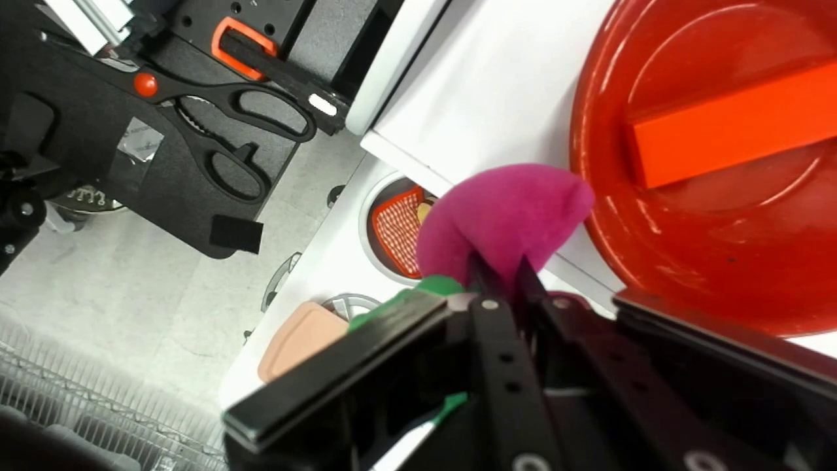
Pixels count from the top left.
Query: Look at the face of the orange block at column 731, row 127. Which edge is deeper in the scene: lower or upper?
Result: the lower edge
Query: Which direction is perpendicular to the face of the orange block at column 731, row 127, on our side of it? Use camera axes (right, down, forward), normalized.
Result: [-0.16, 0.40, -0.90]
